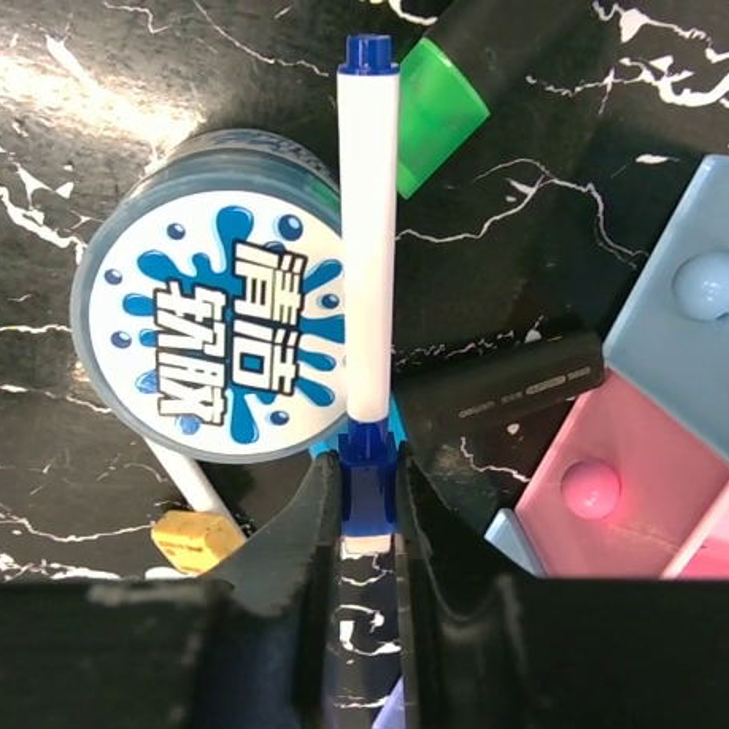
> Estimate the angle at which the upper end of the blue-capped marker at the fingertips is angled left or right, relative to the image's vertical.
0 deg
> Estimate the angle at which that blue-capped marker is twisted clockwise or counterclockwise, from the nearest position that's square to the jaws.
1 deg clockwise
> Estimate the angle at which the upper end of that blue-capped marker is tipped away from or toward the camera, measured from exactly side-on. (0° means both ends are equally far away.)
29 deg toward
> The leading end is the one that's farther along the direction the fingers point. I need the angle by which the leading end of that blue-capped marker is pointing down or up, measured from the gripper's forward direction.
73 deg up
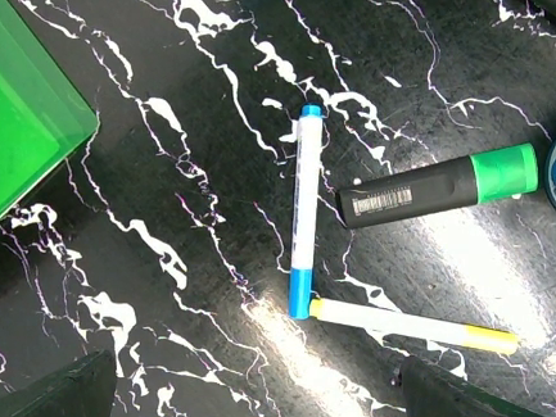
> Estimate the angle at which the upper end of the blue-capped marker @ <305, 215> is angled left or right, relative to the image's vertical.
4 deg right
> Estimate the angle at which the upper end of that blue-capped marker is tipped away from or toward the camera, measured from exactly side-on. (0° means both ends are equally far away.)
1 deg away
